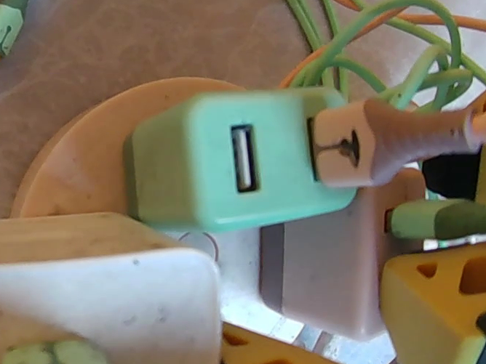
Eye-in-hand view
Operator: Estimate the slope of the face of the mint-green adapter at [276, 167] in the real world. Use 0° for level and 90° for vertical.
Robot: 4 degrees
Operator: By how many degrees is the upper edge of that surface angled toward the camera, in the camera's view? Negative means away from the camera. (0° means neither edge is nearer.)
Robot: -2
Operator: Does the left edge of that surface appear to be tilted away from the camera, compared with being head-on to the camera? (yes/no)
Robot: no
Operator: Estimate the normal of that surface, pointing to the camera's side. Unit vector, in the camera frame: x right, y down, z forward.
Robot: x=0.45, y=-0.01, z=-0.90
